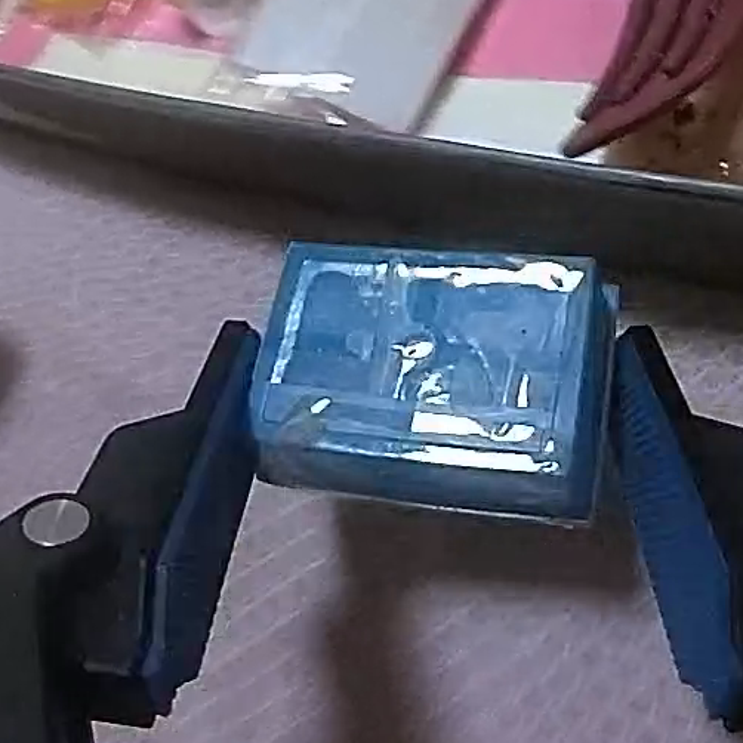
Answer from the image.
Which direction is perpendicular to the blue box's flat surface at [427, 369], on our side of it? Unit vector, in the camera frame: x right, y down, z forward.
[-0.30, -0.32, -0.90]

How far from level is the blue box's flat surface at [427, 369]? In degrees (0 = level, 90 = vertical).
2°

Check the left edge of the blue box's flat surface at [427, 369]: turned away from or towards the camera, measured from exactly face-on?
Away

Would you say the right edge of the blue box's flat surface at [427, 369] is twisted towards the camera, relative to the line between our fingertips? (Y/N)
Y

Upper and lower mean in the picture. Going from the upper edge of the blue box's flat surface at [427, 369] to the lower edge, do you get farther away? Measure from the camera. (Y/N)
N

